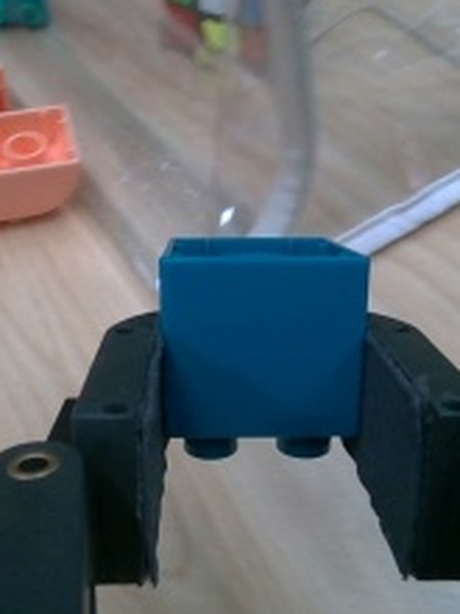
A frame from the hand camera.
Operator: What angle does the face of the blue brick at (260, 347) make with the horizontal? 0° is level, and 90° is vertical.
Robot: 49 deg
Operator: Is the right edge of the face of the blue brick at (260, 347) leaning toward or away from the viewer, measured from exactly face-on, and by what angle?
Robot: 5 deg away
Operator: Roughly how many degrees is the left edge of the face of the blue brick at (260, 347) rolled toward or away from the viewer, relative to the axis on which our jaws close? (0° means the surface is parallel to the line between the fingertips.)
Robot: 0 deg
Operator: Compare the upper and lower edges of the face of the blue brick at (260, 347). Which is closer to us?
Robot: upper
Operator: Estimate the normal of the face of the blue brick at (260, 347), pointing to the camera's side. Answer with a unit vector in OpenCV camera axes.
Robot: x=0.03, y=0.19, z=-0.98
